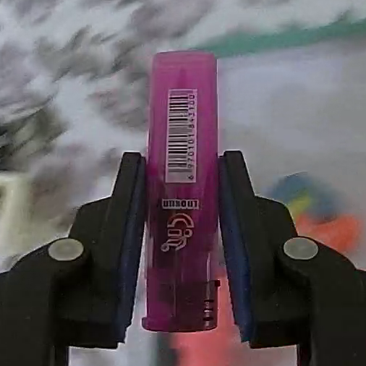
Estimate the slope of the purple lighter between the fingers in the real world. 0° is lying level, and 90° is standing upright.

15 degrees

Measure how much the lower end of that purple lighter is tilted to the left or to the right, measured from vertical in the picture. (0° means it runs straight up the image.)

Left by 1 degree

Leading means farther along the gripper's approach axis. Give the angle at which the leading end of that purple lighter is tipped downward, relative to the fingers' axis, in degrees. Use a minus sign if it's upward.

-52

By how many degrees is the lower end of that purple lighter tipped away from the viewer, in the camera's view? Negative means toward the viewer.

-5

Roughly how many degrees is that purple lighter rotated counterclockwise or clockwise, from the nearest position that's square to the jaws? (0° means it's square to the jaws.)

CW by 2 degrees

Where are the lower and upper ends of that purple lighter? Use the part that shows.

[179, 331] and [186, 52]

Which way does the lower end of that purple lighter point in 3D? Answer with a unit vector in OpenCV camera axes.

x=-0.02, y=0.99, z=-0.10

